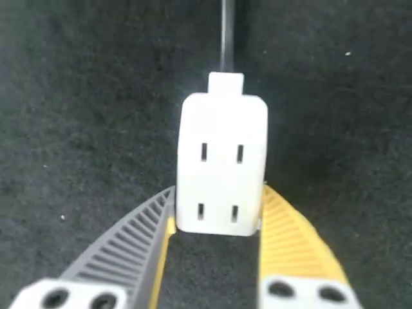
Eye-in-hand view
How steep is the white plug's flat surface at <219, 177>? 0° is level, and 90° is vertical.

2 degrees

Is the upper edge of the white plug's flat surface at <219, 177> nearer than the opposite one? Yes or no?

yes

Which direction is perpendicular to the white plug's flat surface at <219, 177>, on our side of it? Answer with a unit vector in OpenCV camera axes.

(-0.10, 0.32, -0.94)

